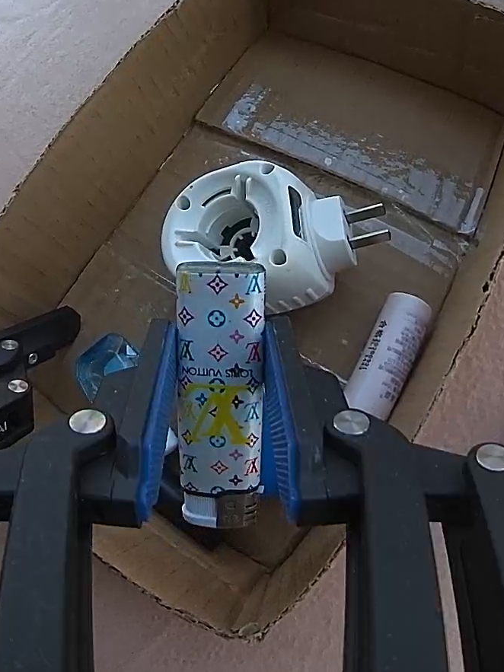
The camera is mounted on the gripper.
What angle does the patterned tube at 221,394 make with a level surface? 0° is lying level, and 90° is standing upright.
12 degrees

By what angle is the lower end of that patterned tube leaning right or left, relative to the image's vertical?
2 degrees left

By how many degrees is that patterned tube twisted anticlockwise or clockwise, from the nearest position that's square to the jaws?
2 degrees clockwise

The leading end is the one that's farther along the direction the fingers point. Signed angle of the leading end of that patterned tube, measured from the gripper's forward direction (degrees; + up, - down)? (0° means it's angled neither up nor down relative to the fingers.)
61

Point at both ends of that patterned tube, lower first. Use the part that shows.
217,529 and 225,258

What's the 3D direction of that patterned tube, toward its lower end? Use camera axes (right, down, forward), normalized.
(-0.02, 1.00, 0.02)

